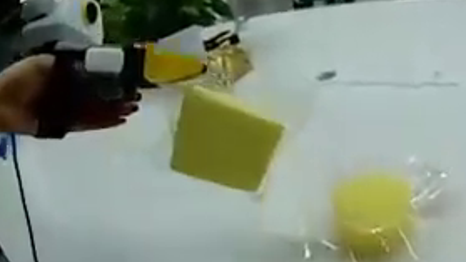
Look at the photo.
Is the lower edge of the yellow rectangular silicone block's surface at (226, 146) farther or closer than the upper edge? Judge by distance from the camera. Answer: farther
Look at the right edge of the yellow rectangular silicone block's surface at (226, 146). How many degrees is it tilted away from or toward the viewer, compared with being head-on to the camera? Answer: 5 degrees toward
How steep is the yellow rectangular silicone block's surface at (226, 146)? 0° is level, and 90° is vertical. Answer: 71 degrees
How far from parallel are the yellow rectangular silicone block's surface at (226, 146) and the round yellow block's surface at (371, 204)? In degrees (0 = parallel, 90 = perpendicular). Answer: 67 degrees
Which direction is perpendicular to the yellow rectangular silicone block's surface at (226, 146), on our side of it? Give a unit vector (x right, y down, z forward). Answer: (-0.07, 0.17, -0.98)
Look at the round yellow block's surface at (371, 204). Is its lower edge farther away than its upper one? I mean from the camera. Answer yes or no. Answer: no
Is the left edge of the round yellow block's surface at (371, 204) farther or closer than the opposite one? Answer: farther
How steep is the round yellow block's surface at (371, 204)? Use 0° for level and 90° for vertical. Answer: 5 degrees
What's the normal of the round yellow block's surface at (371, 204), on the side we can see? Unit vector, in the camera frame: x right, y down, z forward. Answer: (-0.38, -0.78, -0.51)
